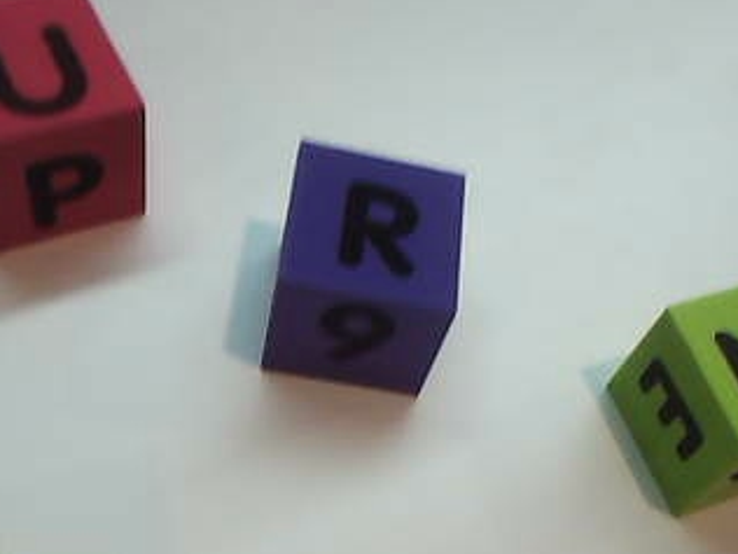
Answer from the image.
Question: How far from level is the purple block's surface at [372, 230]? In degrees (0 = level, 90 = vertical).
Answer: 0°

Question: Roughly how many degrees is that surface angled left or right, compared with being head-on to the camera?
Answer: right by 12°

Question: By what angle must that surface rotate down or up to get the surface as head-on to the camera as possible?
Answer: turn it down by 36°

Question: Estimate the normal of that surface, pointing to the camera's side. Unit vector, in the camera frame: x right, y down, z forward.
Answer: (0.17, -0.55, -0.82)

